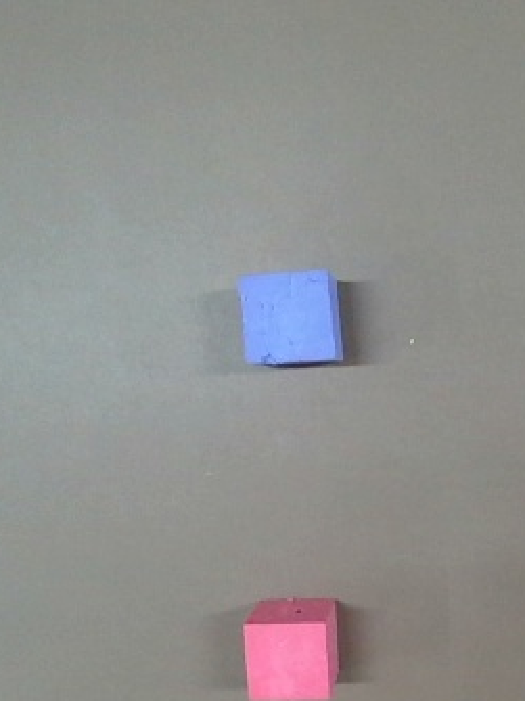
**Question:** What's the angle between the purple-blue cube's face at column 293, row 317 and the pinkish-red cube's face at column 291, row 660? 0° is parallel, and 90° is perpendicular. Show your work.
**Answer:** Normal (right, down, forward): [-0.18, -0.03, -0.98]
Other normal: [-0.22, -0.03, -0.98]
Result: 2 degrees

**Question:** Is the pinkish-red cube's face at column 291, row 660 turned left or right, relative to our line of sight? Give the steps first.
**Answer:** Normal (right, down, forward): [-0.22, -0.03, -0.98]
Result: left

